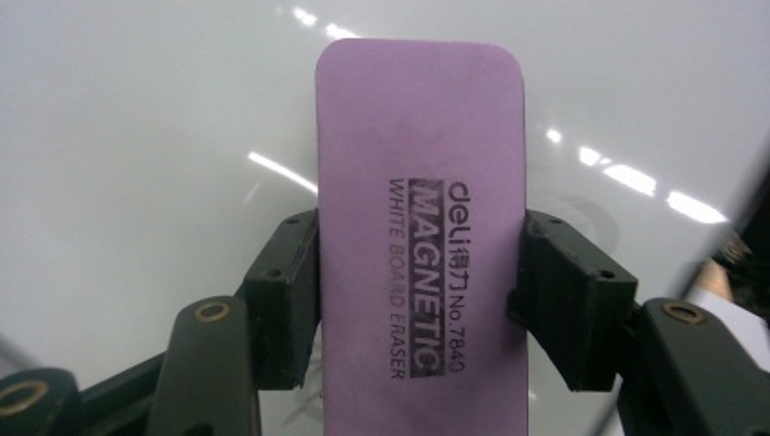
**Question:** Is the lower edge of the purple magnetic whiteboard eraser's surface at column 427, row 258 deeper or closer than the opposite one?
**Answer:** deeper

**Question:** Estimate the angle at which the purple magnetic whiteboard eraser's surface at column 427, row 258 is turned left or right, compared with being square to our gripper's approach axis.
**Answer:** right by 2°

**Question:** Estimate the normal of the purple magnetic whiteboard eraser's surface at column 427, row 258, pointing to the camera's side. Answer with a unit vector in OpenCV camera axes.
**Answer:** (0.03, 0.08, -1.00)

